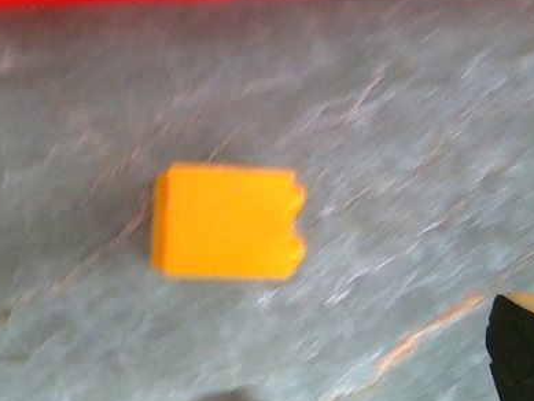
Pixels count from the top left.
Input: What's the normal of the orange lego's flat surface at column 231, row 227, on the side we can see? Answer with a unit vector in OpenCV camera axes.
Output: (0.33, -0.05, -0.94)
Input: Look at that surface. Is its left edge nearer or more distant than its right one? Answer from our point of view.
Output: nearer
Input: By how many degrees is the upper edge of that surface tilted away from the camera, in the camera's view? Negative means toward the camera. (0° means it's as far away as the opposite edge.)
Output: 0
